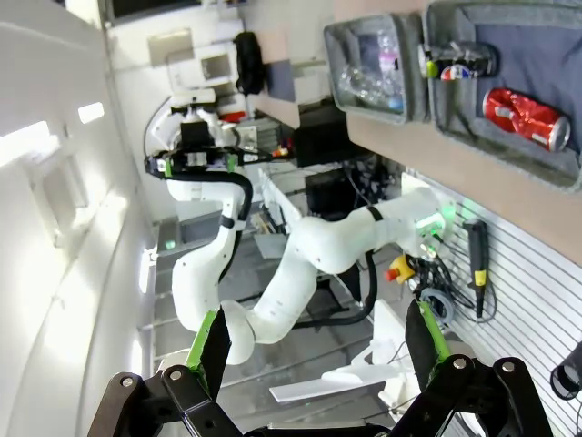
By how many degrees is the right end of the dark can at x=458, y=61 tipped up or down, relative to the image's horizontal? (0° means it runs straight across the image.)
7 deg up
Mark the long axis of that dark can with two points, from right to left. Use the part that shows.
x=497, y=57 and x=420, y=66
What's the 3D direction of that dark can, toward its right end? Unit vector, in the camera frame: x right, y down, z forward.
[0.94, -0.15, -0.31]
